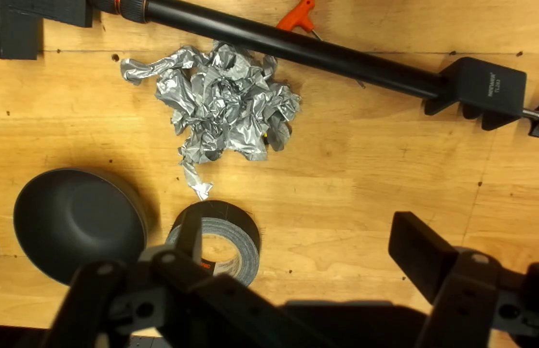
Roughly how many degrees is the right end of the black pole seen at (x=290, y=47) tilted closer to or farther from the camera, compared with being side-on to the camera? 5 degrees farther.
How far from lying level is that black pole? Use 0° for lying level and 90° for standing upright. 0 degrees.
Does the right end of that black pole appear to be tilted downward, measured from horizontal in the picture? Yes.
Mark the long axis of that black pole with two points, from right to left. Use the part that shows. (x=444, y=89) and (x=143, y=6)
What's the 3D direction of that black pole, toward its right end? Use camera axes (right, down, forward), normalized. (0.96, 0.26, 0.12)
